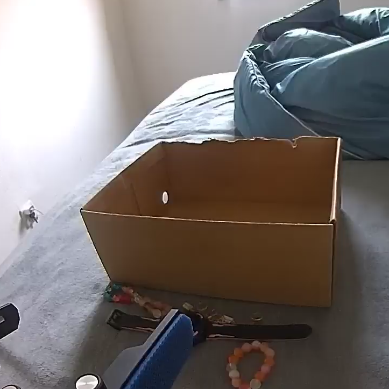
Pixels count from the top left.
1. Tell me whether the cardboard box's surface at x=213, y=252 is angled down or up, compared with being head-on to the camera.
Down.
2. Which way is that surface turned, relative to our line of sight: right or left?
Left.
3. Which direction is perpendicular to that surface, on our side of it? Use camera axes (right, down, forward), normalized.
(-0.41, 0.51, -0.76)
